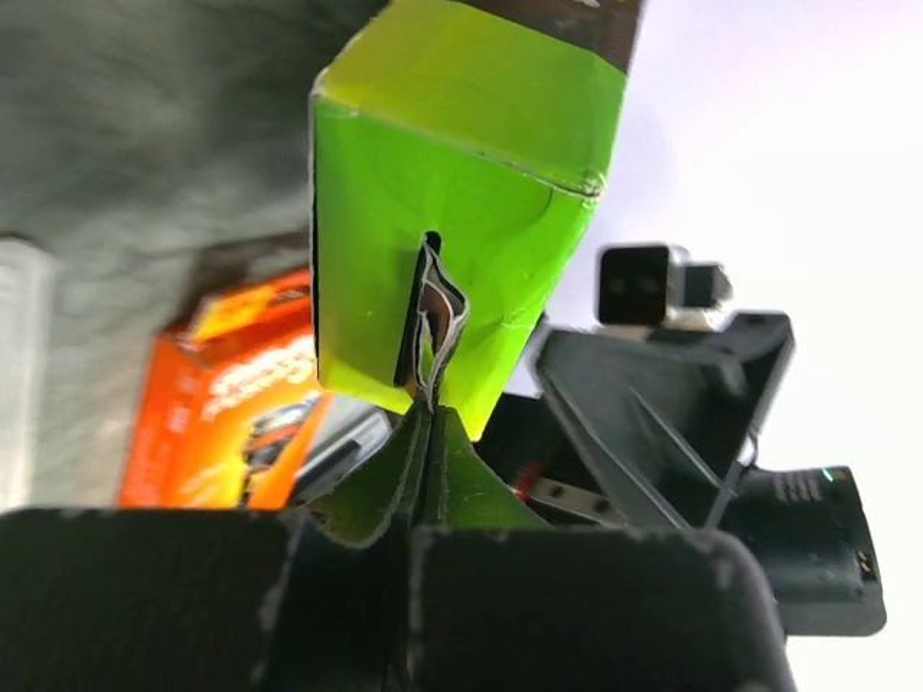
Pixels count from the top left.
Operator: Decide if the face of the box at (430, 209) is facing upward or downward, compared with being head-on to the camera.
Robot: Down.
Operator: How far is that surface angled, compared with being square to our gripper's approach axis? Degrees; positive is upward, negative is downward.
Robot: 8
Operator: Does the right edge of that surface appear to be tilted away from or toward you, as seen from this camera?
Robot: Toward.
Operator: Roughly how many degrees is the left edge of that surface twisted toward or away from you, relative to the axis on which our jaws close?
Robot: Away by 10 degrees.
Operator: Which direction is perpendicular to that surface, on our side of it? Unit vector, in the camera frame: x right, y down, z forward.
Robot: x=-0.19, y=0.66, z=-0.73
